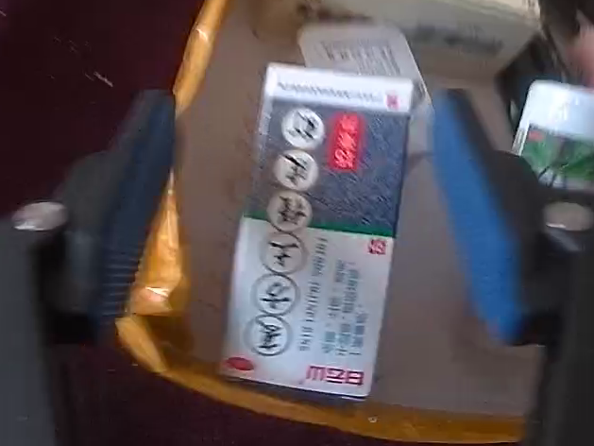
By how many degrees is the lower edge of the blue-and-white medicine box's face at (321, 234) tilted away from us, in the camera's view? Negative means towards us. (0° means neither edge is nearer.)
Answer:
-4
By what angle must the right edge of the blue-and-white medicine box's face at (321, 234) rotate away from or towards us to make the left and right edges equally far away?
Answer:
Turn it 1° away from us
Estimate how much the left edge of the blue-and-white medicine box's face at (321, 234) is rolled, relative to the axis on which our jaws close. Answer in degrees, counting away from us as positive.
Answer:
4
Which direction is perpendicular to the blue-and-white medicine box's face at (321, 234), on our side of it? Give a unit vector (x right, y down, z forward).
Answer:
(-0.06, -0.09, -0.99)
